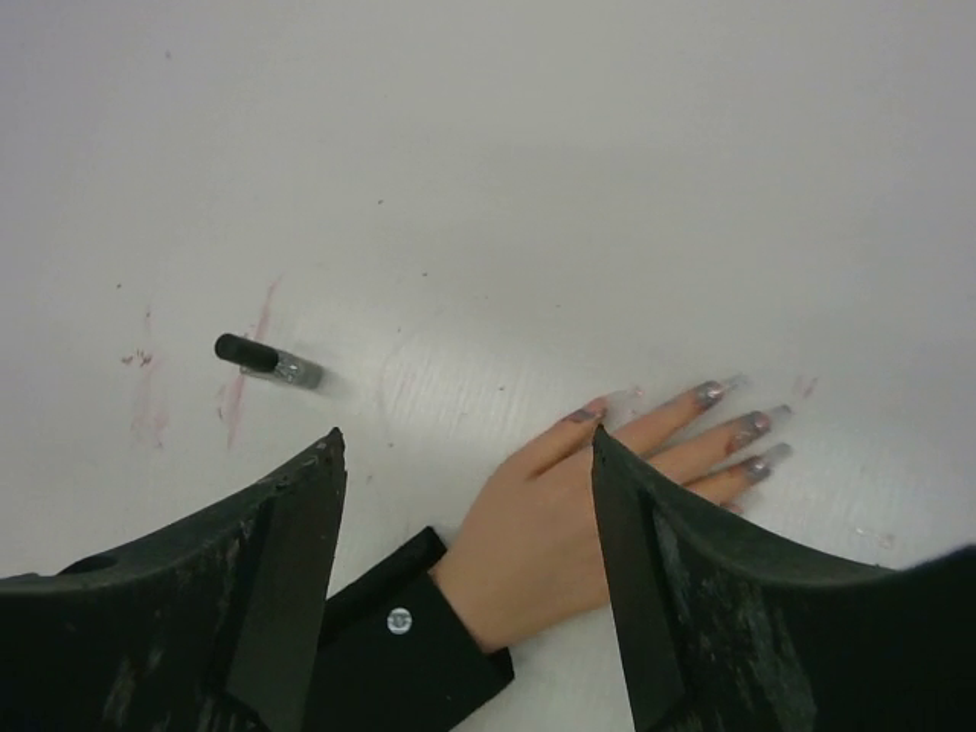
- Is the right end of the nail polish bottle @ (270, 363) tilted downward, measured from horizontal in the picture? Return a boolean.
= True
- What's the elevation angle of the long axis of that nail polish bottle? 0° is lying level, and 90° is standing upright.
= 74 degrees.
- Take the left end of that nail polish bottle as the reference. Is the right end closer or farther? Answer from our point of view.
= Farther.
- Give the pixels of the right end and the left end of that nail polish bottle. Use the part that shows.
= (323, 380) and (215, 345)
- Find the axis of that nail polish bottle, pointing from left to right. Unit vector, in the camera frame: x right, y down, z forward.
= (0.48, 0.25, 0.84)
